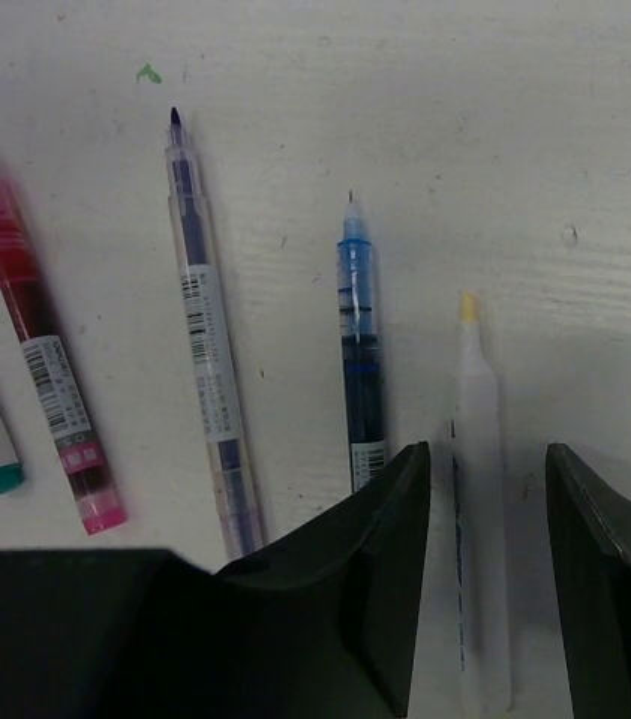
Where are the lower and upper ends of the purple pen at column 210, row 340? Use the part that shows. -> column 245, row 556 and column 173, row 107
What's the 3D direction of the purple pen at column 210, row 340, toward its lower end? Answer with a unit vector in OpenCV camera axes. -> [0.15, 0.99, -0.06]
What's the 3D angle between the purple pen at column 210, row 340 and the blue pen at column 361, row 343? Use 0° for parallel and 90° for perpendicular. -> 6°
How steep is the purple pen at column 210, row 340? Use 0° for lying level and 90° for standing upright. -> 0°
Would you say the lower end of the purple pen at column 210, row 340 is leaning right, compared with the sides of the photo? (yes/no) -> Yes
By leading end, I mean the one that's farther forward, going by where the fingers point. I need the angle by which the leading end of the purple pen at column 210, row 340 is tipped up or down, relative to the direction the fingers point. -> Up by 40°
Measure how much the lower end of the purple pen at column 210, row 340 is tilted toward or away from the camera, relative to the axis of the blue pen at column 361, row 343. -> Toward by 3°
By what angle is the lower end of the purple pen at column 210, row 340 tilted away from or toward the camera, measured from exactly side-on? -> Toward by 7°
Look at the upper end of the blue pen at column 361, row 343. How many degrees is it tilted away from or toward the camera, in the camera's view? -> Away by 2°
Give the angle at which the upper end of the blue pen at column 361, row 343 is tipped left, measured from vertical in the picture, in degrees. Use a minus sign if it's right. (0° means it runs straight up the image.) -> 4
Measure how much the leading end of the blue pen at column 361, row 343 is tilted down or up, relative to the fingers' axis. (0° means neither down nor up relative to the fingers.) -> Up by 41°
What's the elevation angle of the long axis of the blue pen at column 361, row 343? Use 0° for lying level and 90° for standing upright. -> 0°
